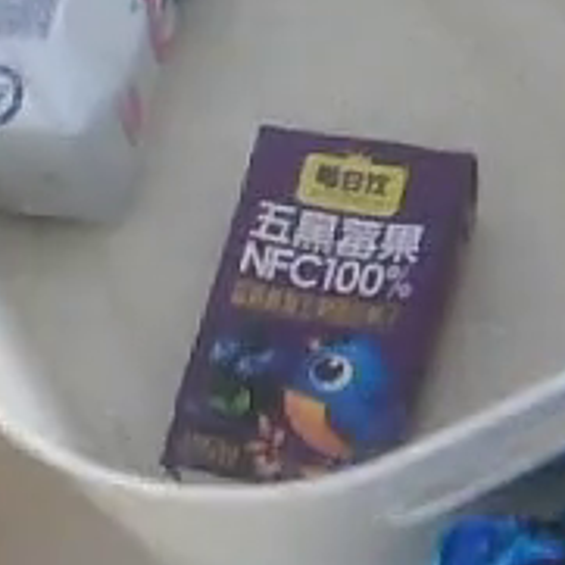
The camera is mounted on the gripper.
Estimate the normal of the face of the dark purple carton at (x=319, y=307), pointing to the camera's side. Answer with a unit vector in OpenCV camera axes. (-0.10, -0.42, -0.90)
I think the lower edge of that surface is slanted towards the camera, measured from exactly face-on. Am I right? yes
